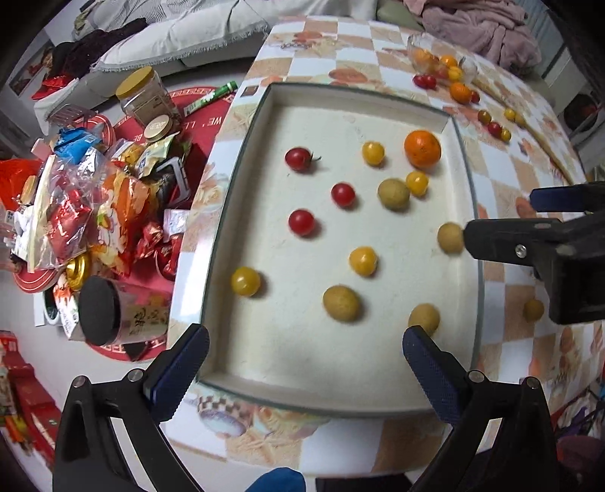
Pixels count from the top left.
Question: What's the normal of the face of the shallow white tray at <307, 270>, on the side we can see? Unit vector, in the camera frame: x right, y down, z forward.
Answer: (-0.04, -0.27, -0.96)

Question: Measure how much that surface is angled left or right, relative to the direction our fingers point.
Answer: left by 3°

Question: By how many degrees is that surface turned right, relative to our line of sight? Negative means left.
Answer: -1

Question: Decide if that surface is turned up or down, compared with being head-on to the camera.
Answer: up

